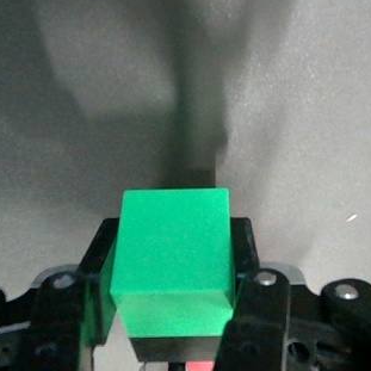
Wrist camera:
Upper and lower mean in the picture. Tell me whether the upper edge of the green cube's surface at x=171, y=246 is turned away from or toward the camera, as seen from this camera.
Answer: Away from the camera
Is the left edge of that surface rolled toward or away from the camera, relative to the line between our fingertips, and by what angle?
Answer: 1 deg toward the camera
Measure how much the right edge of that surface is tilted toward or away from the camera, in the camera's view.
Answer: 4 deg toward the camera
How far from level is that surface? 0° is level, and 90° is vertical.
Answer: 88 deg
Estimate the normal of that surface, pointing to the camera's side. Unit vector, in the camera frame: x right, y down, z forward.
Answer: [-0.04, -0.57, -0.82]
